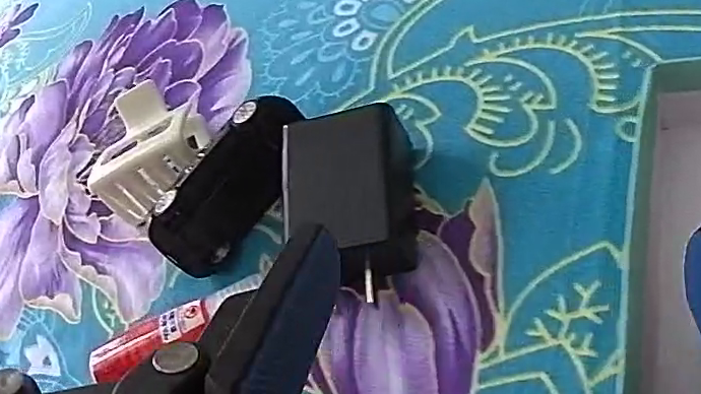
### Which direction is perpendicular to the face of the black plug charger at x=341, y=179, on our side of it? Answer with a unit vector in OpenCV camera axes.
(-0.37, -0.41, -0.83)

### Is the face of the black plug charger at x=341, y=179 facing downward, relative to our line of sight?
no

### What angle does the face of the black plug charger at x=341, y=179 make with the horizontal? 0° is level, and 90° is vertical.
7 deg

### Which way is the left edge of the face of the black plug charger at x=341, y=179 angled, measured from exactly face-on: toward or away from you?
away

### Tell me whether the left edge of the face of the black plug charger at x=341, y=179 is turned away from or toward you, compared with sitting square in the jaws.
away

